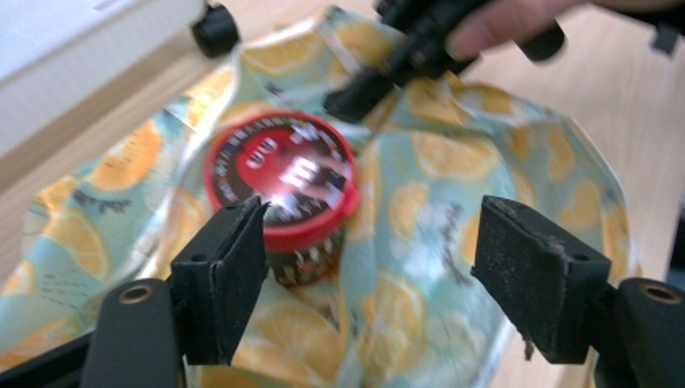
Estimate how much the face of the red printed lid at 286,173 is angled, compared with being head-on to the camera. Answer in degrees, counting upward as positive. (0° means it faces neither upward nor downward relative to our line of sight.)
33

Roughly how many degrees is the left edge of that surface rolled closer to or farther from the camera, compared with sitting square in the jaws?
4° closer.

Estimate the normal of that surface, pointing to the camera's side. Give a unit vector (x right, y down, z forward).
(0.07, -0.49, -0.87)

